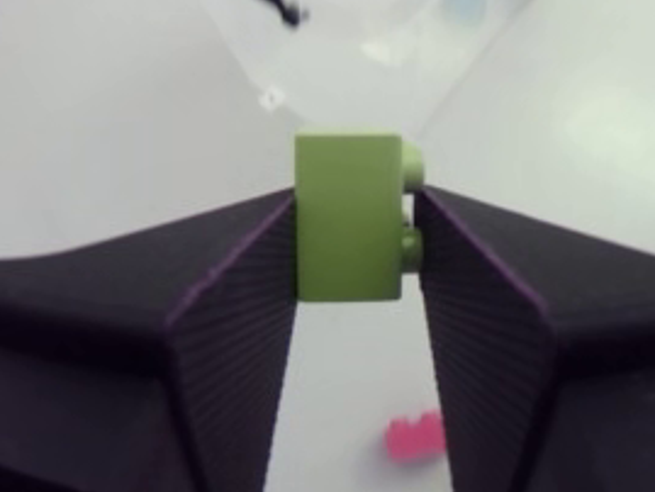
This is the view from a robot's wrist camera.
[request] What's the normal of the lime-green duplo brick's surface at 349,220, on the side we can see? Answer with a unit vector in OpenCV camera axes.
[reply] (-0.03, 0.21, -0.98)
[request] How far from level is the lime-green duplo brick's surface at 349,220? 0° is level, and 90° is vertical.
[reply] 33 degrees
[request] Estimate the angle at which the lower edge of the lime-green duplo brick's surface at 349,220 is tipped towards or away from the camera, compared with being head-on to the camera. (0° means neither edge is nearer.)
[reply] away by 9 degrees
